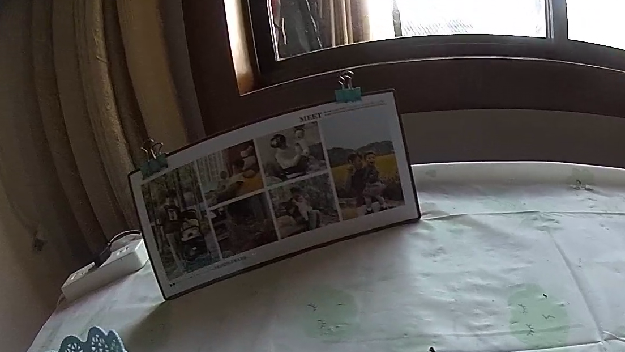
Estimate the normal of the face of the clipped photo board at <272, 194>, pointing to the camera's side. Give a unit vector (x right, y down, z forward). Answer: (0.01, -0.04, -1.00)
